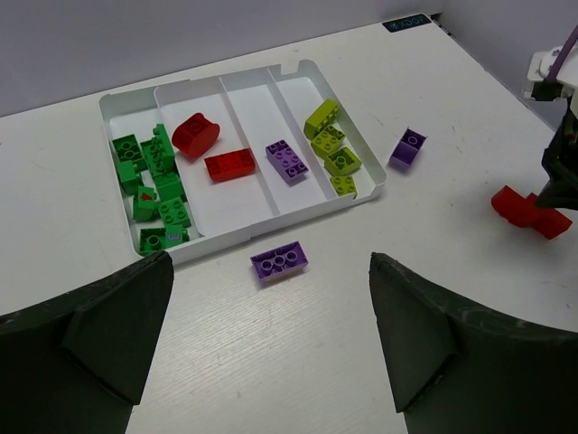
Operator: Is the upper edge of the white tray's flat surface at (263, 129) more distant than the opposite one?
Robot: yes
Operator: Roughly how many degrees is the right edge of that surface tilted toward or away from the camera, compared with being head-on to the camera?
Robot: 4 degrees away
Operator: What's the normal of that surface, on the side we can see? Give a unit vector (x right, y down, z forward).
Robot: (0.11, -0.48, -0.87)
